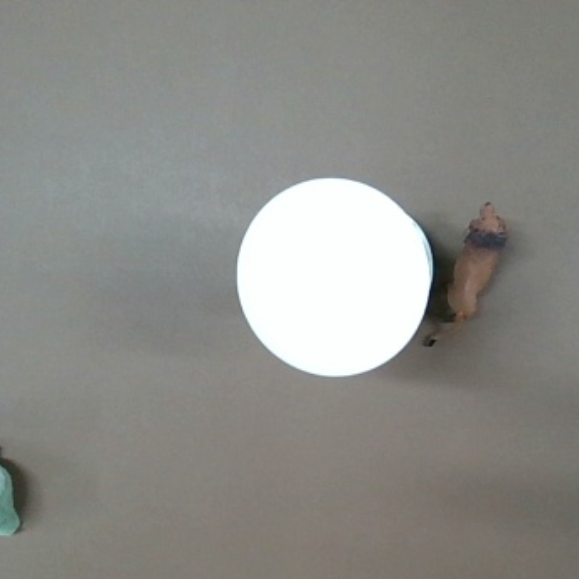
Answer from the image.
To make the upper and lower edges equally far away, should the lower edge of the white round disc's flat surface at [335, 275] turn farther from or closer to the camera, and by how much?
Turn it farther from the camera by 5°.
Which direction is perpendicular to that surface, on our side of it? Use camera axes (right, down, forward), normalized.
(0.04, -0.06, -1.00)
